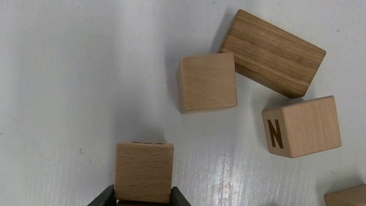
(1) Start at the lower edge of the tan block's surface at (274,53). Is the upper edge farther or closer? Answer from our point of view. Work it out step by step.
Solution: Normal (right, down, forward): x=0.10, y=-0.08, z=-0.99
Result: farther
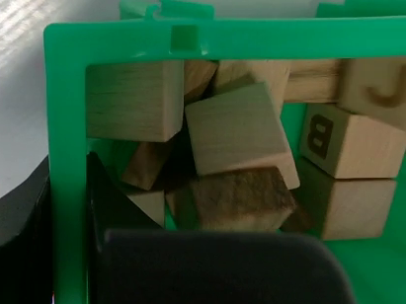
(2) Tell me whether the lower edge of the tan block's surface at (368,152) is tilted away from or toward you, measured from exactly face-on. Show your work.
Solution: Normal (right, down, forward): x=0.24, y=0.41, z=-0.88
Result: away
